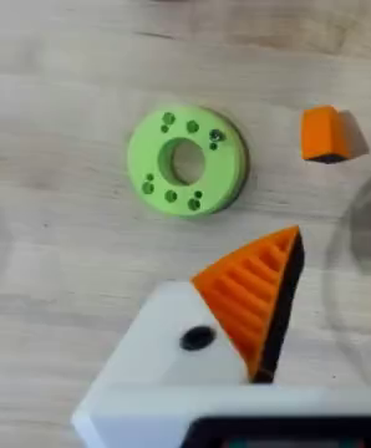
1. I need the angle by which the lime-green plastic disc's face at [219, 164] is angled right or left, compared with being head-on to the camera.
23° left.
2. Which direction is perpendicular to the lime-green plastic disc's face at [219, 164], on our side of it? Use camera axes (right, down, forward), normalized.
x=-0.44, y=0.10, z=-0.89
